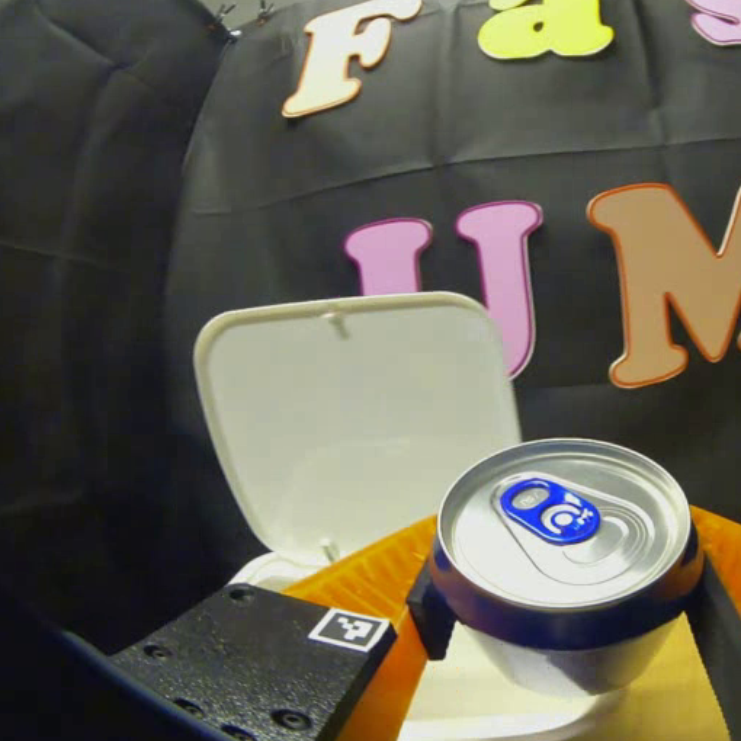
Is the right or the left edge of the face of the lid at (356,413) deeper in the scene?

Left.

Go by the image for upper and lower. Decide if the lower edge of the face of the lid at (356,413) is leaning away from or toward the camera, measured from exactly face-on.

Away.

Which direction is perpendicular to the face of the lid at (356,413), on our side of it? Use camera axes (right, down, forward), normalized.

[-0.26, 0.25, -0.93]

